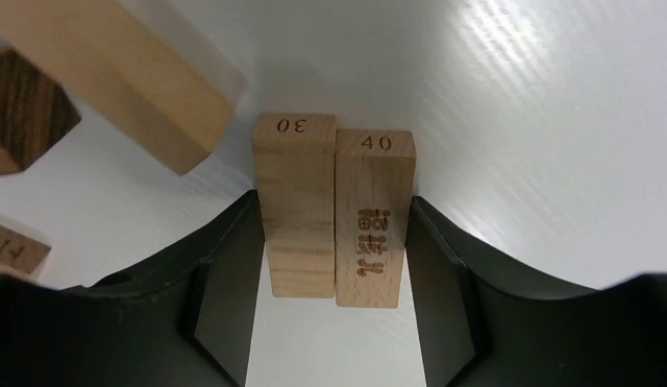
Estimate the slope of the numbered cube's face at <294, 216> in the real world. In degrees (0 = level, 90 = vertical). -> 2°
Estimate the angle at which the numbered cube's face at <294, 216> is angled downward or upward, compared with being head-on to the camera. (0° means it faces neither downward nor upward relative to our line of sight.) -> 43° down
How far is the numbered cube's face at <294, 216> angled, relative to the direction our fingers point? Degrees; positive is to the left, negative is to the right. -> 2
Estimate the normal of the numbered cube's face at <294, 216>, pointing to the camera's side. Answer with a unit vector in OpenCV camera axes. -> [-0.04, 0.63, -0.77]
